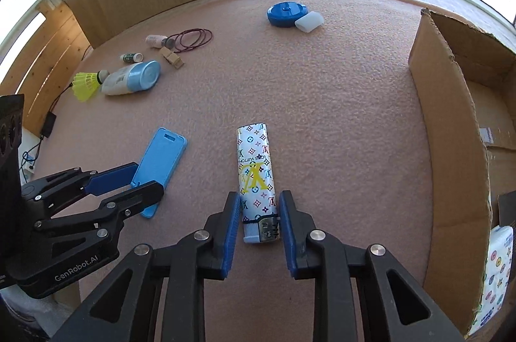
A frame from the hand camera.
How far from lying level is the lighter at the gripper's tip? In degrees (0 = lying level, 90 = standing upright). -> 1 degree
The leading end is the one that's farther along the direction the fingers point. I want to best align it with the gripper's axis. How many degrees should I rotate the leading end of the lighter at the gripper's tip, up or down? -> turn it down by 48 degrees
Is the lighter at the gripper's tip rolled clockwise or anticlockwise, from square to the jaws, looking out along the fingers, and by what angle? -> anticlockwise by 8 degrees
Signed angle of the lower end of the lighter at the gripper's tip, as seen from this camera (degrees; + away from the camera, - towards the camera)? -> -18
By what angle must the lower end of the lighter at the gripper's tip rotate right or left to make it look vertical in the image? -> turn it left by 6 degrees
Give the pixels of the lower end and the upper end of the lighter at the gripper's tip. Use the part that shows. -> (262, 242) and (250, 124)
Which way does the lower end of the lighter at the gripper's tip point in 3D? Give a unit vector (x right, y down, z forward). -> (0.10, 0.94, -0.34)
